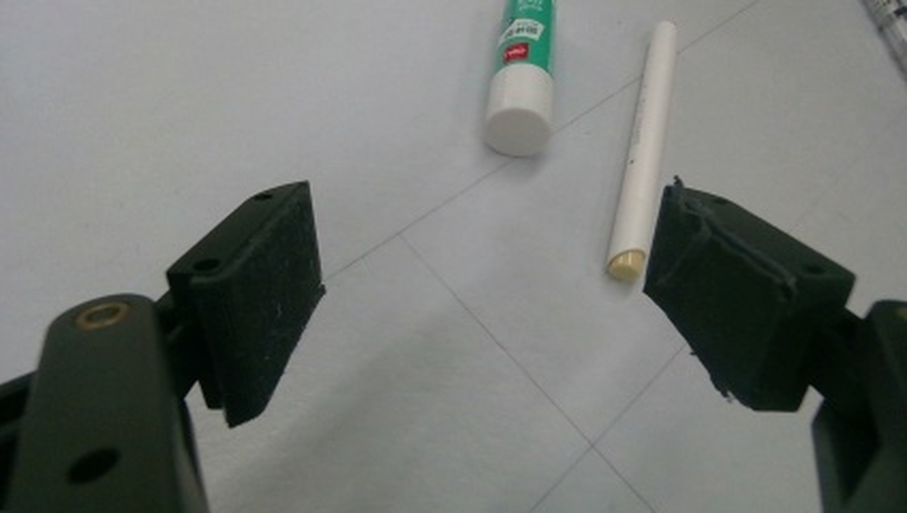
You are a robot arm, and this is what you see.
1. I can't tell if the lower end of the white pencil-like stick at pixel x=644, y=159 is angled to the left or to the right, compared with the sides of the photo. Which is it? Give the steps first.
Ends: lower x=624, y=280; upper x=666, y=22
Result: to the left
